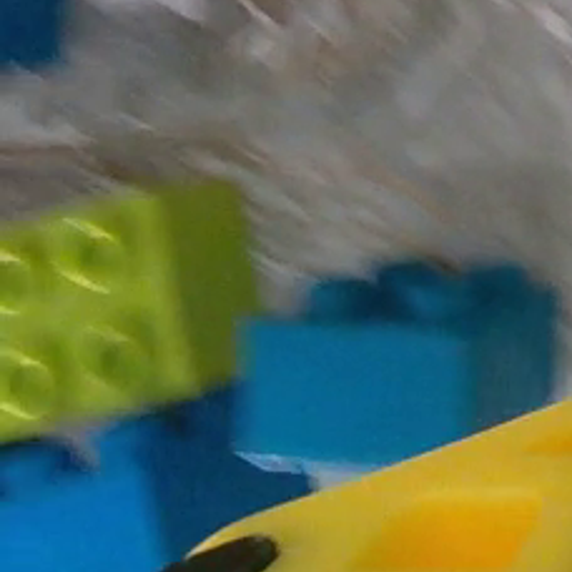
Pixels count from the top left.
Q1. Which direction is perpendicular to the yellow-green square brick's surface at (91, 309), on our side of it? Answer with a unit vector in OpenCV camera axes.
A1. (-0.52, 0.10, -0.85)

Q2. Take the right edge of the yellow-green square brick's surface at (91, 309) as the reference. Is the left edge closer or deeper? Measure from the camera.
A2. deeper

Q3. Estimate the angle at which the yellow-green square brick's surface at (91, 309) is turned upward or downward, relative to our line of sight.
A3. downward by 8 deg

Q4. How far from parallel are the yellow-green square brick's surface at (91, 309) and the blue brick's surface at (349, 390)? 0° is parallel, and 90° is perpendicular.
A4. 4 deg

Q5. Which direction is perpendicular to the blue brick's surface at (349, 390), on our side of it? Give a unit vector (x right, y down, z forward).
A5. (-0.57, 0.12, -0.81)

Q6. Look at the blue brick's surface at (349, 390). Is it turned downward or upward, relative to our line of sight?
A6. downward

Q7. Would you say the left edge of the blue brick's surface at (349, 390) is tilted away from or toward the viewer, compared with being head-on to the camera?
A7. away from the viewer

